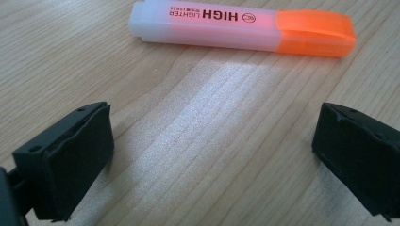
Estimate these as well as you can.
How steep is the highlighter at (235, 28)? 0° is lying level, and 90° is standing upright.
0 degrees
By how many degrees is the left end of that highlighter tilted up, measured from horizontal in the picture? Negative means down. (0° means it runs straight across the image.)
4
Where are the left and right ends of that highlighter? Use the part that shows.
(129, 21) and (357, 37)
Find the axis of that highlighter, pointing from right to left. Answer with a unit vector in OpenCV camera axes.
(-1.00, -0.07, 0.00)
